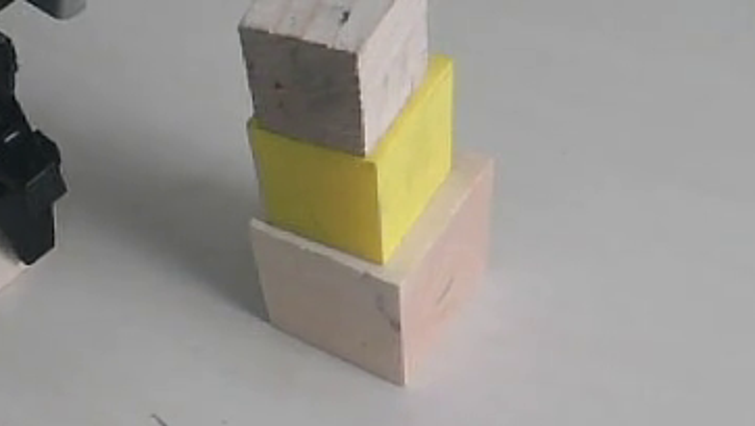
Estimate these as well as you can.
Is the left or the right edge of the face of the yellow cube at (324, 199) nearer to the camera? right
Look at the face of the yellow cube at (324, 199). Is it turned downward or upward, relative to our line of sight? down
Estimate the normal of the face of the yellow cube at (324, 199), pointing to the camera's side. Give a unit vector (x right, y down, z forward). x=-0.47, y=0.67, z=-0.57
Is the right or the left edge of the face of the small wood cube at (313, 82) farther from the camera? left
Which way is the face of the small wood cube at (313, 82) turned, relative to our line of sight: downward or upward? down
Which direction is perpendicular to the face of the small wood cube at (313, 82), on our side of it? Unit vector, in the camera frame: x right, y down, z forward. x=-0.46, y=0.68, z=-0.58
